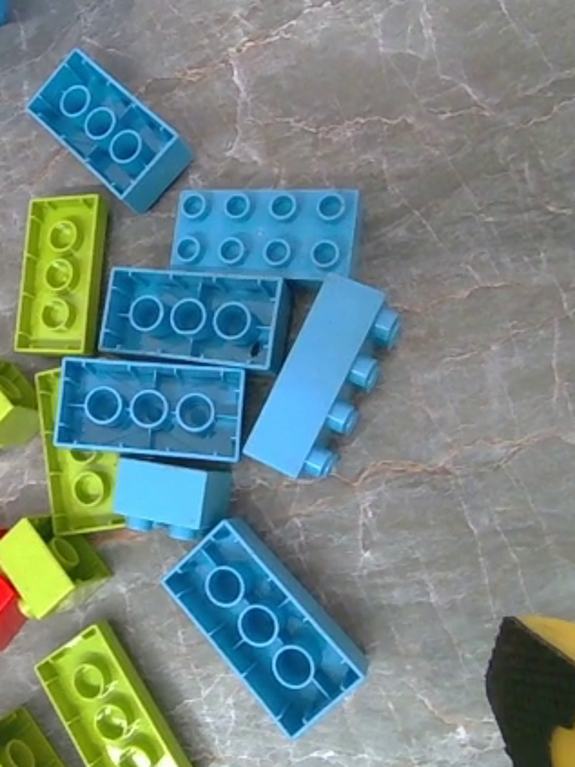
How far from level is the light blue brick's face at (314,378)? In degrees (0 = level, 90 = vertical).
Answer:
1°.
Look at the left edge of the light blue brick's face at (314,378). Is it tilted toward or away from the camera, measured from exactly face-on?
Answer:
Away from the camera.
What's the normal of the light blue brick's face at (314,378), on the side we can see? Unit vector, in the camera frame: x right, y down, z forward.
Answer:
(-0.18, -0.11, -0.98)
